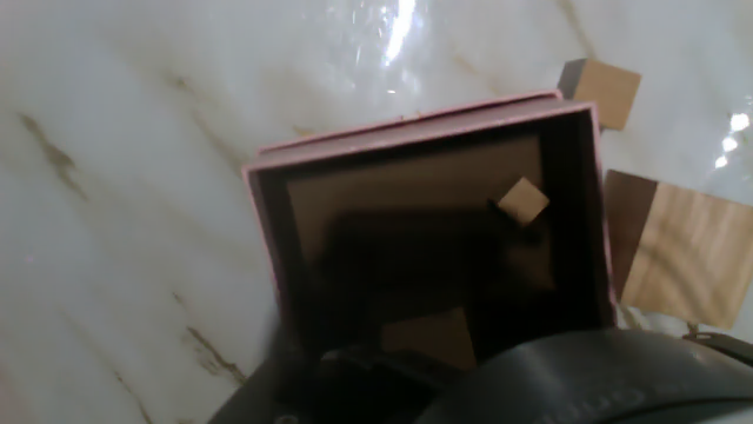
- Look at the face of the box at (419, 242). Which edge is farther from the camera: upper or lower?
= lower
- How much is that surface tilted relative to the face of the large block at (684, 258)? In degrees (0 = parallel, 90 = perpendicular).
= 2 degrees
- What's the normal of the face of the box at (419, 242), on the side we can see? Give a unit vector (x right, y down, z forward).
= (-0.01, 0.15, -0.99)
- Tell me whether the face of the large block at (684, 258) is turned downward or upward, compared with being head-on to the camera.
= down
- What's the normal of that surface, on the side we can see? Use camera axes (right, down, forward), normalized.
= (0.00, 0.18, -0.98)
